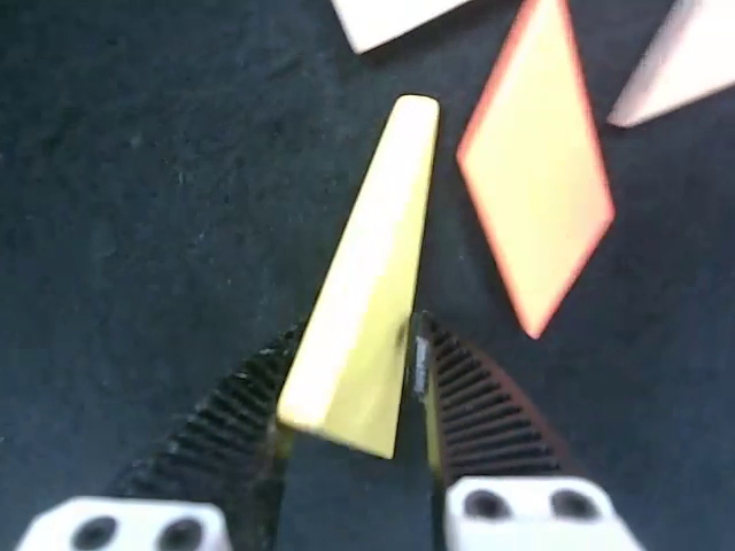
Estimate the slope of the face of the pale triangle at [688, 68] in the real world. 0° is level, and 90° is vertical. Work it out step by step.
Normal (right, down, forward): (0.06, 0.44, -0.90)
Up: (0.07, 0.43, -0.90)
Result: 1°
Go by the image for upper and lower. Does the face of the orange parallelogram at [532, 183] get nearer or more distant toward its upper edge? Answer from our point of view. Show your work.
Normal (right, down, forward): (0.18, 0.39, -0.90)
Result: nearer
